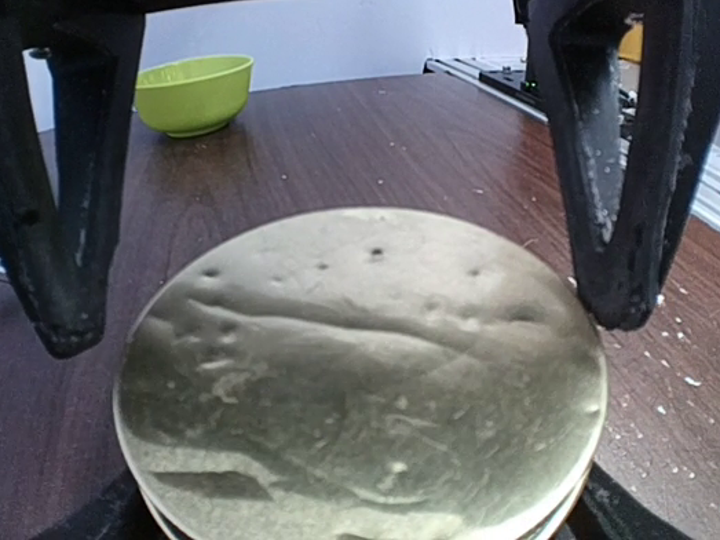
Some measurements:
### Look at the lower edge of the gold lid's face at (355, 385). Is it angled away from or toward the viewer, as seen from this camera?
toward

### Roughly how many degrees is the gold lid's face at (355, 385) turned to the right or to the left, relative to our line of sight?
4° left

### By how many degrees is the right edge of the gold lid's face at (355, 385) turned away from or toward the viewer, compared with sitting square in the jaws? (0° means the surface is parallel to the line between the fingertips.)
3° toward

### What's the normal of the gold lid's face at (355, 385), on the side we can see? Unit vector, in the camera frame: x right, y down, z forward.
x=-0.05, y=-0.75, z=-0.66

